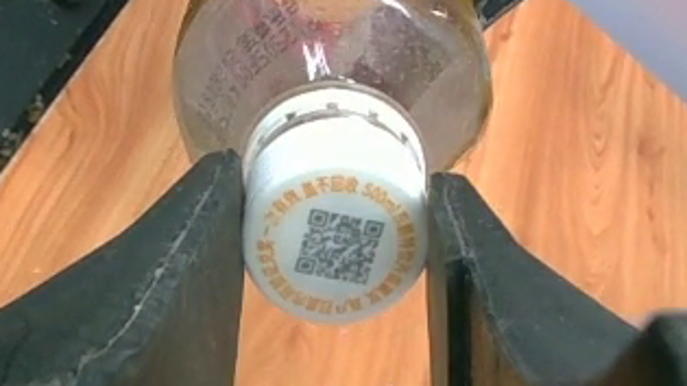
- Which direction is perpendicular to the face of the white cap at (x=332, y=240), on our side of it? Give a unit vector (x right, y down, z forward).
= x=0.06, y=0.47, z=-0.88
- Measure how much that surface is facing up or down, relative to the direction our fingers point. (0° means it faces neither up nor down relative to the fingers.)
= 29° up
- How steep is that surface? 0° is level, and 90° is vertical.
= 62°
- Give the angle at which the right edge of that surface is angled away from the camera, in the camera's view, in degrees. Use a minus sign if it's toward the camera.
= 3
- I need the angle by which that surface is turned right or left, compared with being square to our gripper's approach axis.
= 6° right
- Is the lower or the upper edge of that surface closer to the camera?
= the upper edge
